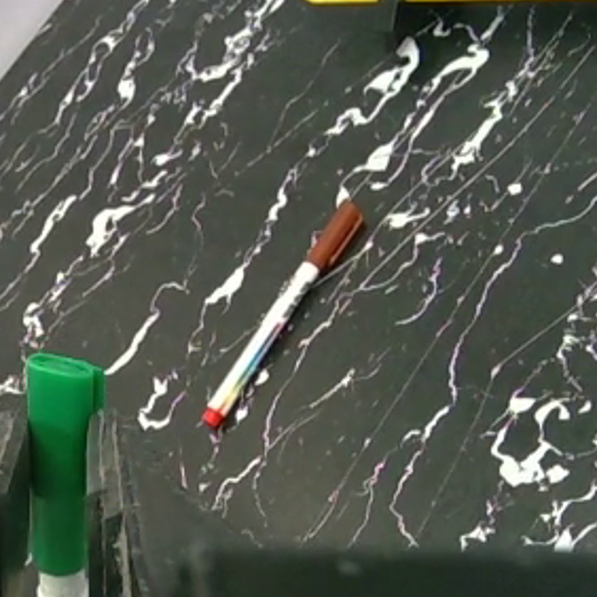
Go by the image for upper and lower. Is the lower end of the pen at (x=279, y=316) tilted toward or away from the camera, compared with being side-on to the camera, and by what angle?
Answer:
16° toward
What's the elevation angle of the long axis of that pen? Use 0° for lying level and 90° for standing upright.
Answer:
0°
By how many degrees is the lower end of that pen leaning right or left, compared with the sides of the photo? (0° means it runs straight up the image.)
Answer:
35° left
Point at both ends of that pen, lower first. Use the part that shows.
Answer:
(x=205, y=423) and (x=355, y=205)
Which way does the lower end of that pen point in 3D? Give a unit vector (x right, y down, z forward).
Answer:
[-0.53, 0.79, -0.30]
